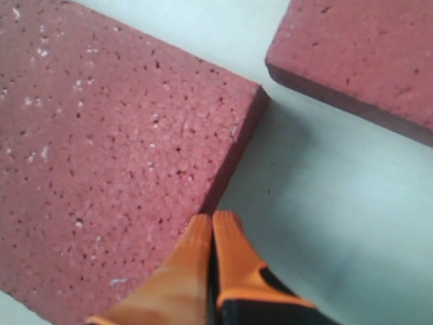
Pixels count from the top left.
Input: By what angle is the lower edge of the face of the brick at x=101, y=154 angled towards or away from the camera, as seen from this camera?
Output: Away by 4°.
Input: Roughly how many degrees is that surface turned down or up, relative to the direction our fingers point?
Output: Up by 18°.
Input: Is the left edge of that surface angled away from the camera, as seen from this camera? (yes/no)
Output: Yes.
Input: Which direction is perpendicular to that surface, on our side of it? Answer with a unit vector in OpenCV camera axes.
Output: x=-0.22, y=0.08, z=-0.97
